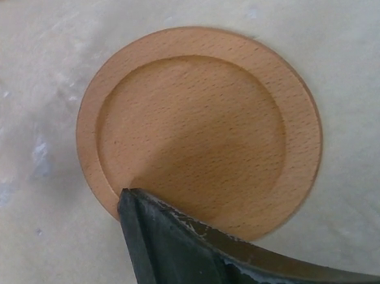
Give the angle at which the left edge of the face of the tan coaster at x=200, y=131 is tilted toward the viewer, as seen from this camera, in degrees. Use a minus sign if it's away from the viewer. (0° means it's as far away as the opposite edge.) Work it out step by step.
Normal (right, down, forward): [-0.14, 0.19, -0.97]
Result: -7
